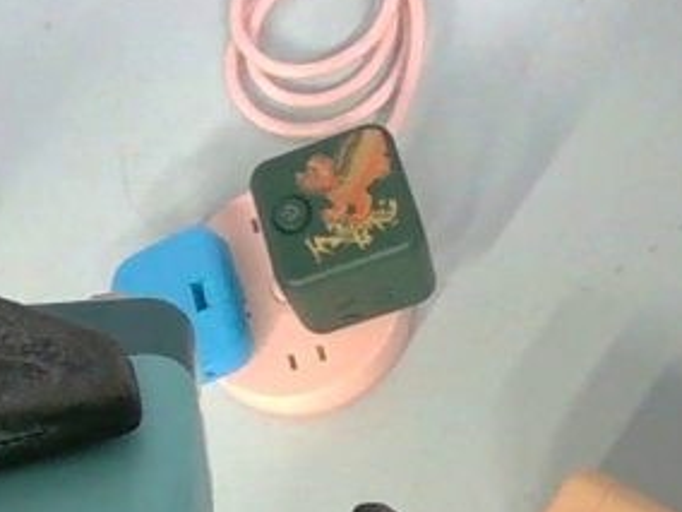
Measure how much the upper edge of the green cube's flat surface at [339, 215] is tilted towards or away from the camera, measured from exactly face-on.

Away from the camera by 25°

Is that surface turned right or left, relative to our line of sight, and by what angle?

Left by 12°

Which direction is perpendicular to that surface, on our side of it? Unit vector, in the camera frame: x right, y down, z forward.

(-0.19, -0.38, -0.90)

